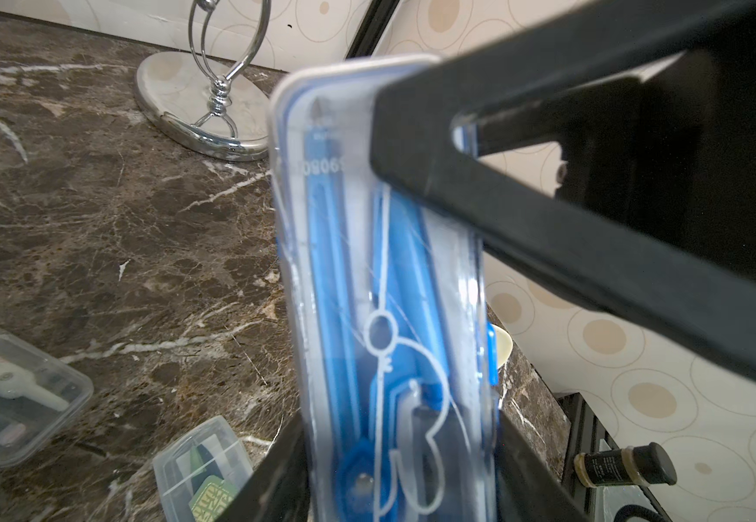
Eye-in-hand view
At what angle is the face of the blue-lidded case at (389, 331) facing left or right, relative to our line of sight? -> 2 degrees left
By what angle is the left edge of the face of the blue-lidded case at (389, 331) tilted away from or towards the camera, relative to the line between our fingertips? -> 1 degree away from the camera
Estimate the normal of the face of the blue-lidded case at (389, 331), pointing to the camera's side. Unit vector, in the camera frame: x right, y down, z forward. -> [-0.08, 0.02, -1.00]
